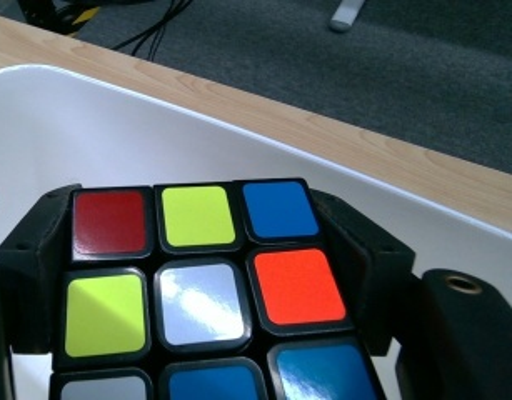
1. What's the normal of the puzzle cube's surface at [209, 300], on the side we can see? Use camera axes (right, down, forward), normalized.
x=0.20, y=-0.59, z=-0.78
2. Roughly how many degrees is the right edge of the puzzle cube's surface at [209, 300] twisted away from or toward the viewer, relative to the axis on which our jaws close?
toward by 1°
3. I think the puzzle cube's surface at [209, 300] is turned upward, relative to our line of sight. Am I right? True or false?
true
